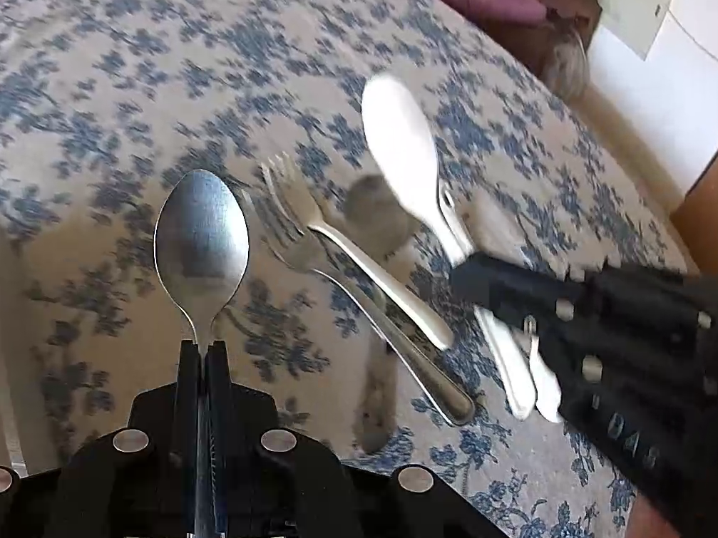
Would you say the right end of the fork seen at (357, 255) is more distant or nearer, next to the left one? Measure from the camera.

nearer

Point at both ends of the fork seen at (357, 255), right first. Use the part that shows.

(451, 345) and (258, 168)

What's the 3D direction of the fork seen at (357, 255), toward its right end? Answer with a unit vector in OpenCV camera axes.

[0.70, 0.64, -0.31]

